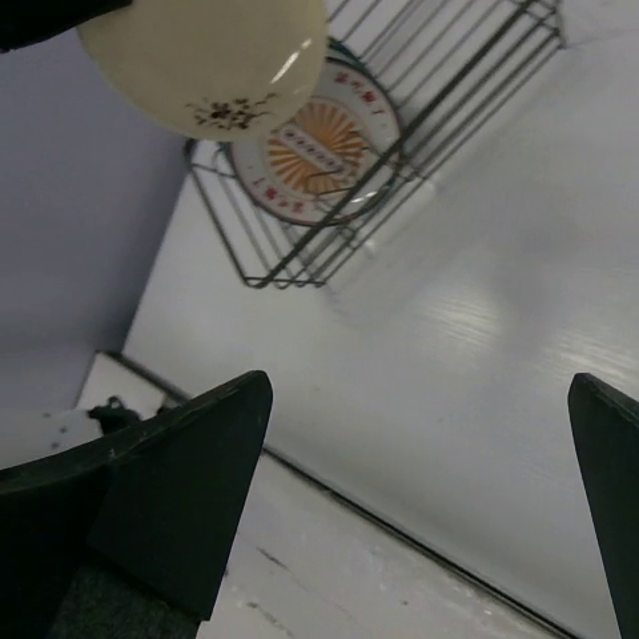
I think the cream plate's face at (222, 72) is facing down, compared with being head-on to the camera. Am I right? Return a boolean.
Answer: true
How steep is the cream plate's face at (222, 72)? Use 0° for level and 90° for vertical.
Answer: 63 degrees
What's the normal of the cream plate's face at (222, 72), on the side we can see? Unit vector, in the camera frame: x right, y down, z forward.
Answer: x=0.06, y=0.56, z=-0.82
